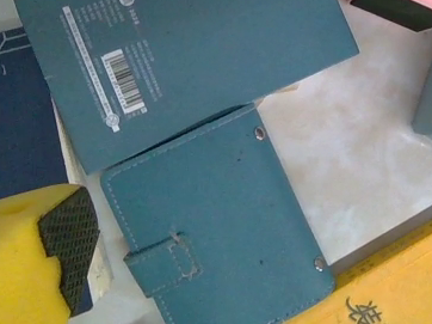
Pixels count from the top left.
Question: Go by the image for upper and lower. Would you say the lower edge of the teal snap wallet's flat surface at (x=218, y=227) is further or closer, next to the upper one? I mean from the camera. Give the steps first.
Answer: Normal (right, down, forward): (0.07, 0.14, -0.99)
Result: Further.

